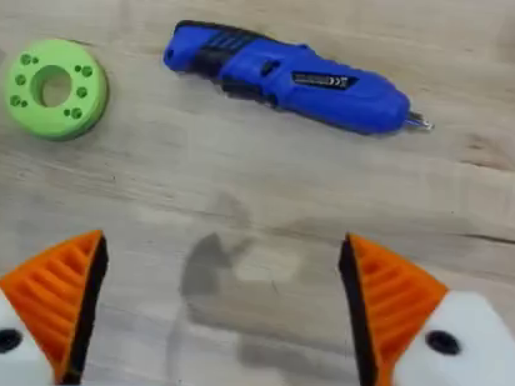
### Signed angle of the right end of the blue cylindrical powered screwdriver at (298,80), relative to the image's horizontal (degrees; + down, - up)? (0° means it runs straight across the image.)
20

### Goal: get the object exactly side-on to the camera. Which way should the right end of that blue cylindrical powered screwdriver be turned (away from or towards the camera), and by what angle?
turn it 5 degrees away from the camera

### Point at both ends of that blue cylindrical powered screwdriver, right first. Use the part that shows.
(431,128) and (169,33)

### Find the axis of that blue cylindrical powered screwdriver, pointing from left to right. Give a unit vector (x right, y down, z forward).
[0.92, 0.38, -0.08]

